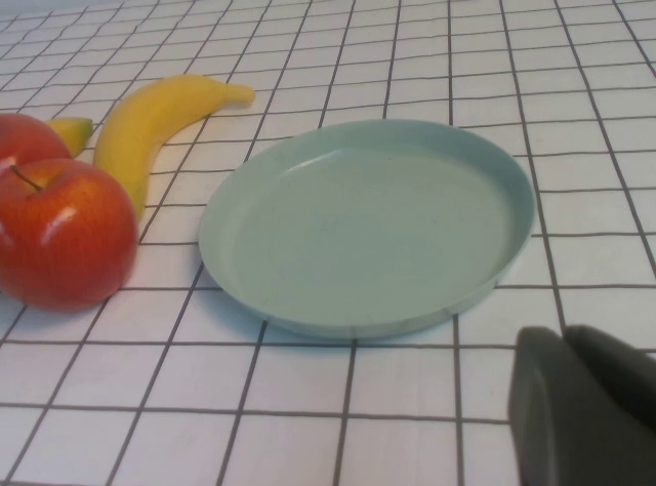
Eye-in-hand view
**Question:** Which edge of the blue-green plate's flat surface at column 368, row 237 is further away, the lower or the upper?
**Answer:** upper

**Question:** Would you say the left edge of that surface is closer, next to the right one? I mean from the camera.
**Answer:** no

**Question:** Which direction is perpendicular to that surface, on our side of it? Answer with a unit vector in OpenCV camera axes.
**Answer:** [-0.14, -0.76, -0.64]

